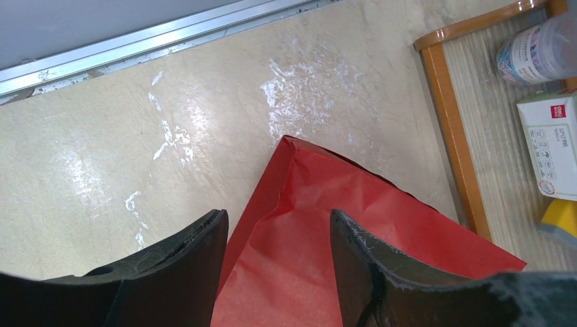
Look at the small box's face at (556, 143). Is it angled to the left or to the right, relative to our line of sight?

to the left

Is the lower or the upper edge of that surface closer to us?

the upper edge

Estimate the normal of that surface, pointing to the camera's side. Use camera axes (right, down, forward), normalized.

x=-0.91, y=0.38, z=-0.16

